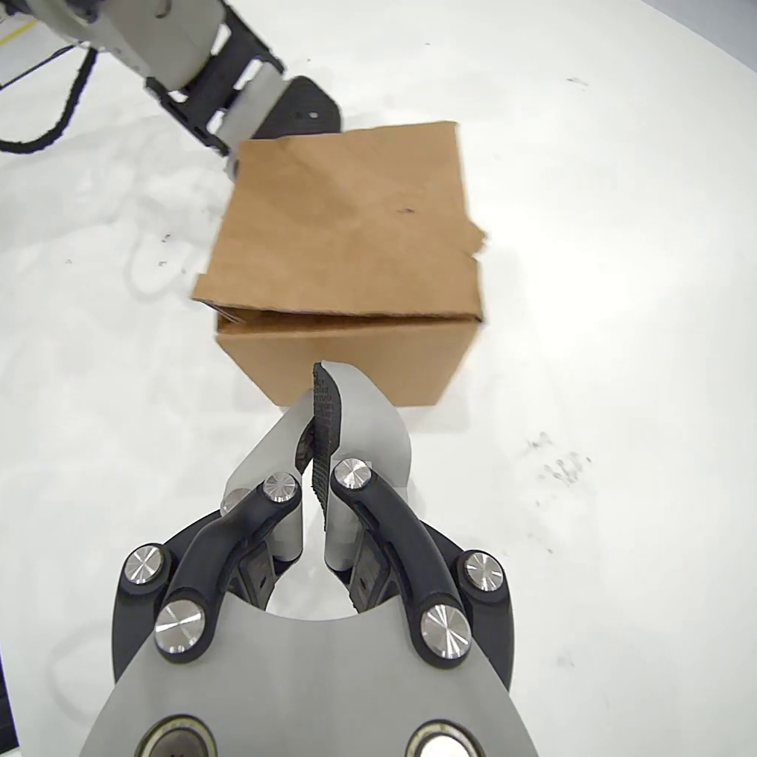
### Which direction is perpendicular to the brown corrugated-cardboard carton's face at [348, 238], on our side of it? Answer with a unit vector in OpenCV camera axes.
(-0.05, -0.35, -0.93)

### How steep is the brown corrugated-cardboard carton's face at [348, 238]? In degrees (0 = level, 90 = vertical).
1 deg

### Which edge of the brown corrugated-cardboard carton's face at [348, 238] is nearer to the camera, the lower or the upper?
lower

